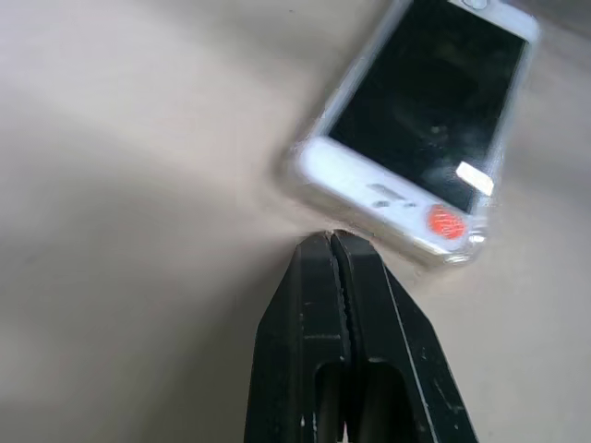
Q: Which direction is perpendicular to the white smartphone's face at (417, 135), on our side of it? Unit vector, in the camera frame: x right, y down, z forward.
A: x=0.17, y=-0.35, z=-0.92
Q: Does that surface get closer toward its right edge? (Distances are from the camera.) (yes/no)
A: no
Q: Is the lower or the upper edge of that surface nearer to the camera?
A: lower
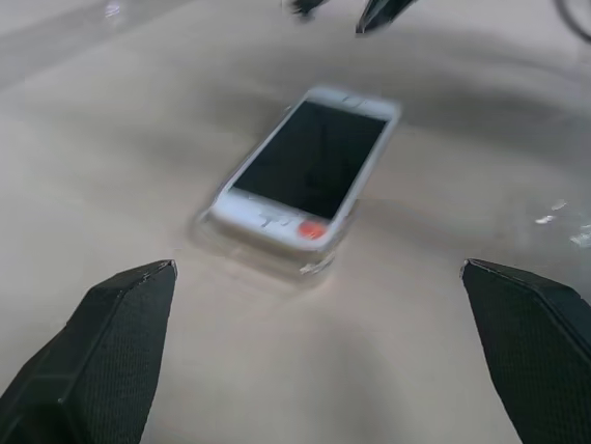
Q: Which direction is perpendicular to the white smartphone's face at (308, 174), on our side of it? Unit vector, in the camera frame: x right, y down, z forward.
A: x=0.14, y=-0.71, z=-0.69
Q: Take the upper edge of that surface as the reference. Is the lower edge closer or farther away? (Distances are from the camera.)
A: closer
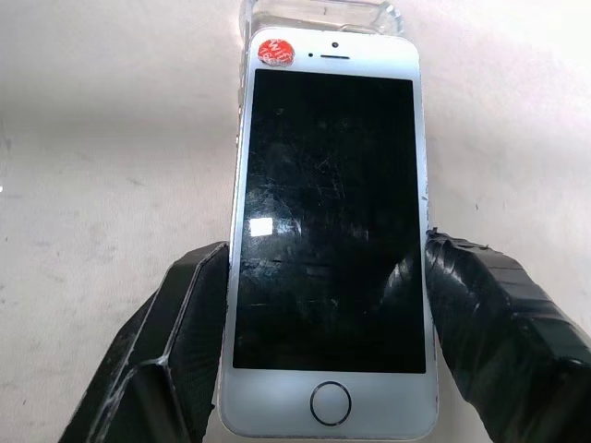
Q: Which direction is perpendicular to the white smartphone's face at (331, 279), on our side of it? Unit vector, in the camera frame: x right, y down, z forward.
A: x=0.06, y=-0.29, z=-0.95
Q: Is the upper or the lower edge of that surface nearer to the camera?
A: lower
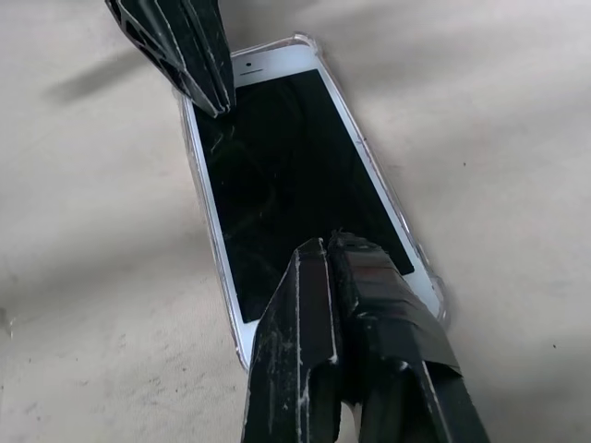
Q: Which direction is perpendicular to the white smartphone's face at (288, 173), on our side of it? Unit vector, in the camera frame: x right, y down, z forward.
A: x=-0.02, y=-0.38, z=-0.92
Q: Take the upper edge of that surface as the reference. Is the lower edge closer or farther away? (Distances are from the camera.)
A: closer
